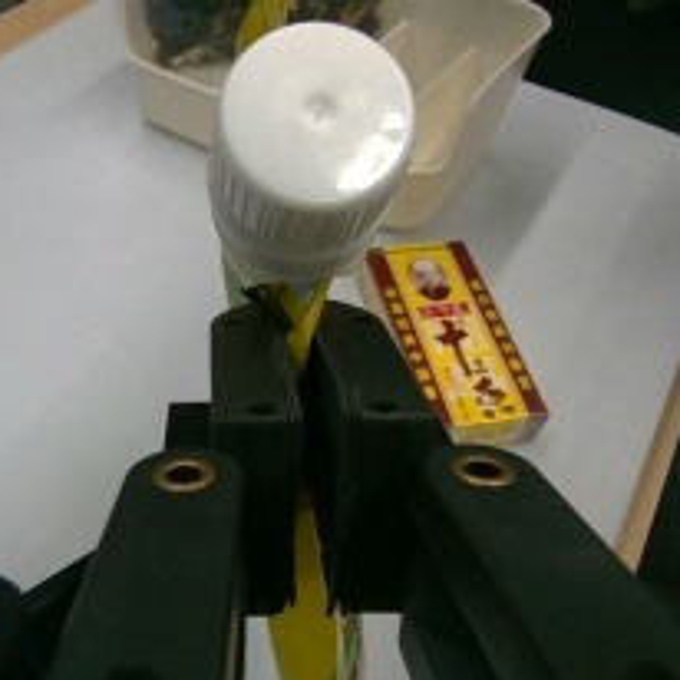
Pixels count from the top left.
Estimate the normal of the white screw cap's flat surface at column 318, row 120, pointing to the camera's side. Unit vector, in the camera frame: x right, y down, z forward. (0.18, -0.20, -0.96)
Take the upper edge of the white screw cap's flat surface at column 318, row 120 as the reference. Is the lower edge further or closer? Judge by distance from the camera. Closer.
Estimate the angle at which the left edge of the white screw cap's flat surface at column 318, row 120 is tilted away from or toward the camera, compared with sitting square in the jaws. 3° toward.
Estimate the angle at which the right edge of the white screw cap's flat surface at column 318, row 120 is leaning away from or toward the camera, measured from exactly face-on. 9° away.
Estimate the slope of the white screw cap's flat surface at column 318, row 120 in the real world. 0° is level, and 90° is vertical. 30°.
